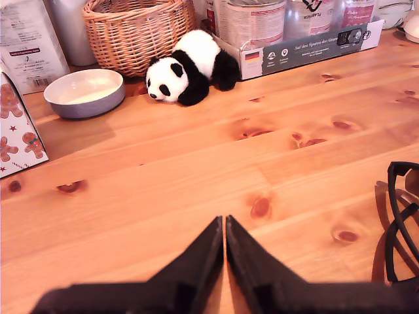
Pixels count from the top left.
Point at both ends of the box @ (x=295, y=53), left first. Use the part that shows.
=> (x=220, y=71) and (x=384, y=32)
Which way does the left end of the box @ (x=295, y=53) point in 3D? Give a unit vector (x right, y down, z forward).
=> [-0.94, 0.28, -0.20]
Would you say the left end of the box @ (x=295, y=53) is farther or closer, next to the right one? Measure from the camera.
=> closer
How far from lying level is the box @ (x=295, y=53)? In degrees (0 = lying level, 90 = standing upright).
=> 1 degree
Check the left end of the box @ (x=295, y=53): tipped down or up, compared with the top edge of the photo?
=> down
